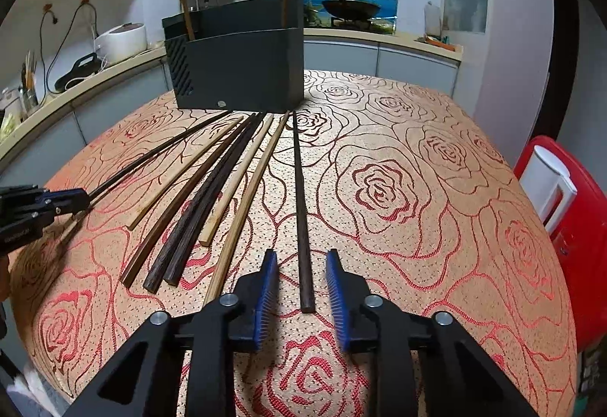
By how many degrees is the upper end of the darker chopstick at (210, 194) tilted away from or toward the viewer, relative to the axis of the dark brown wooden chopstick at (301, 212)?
toward by 4 degrees

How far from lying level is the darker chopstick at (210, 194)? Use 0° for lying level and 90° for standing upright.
1 degree

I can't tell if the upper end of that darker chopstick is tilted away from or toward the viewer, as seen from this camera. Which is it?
away

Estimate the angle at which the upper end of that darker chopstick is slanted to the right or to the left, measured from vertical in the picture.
right by 28 degrees

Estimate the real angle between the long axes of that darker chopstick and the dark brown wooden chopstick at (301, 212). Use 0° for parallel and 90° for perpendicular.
8 degrees

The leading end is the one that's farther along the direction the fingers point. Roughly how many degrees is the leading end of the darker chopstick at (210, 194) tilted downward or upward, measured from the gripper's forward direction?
up by 27 degrees

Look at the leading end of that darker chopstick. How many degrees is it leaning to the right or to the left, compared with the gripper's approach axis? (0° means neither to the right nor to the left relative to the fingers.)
right by 5 degrees

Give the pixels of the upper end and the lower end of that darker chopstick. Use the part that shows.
(262, 110) and (168, 283)

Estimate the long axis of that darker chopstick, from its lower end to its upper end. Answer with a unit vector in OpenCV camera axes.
[0.08, -0.69, 0.72]

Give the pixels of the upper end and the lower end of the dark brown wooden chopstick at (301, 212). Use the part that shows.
(294, 112) and (308, 313)

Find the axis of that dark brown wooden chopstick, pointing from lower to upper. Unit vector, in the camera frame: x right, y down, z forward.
[-0.06, -0.69, 0.72]

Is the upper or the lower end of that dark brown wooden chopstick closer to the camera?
lower

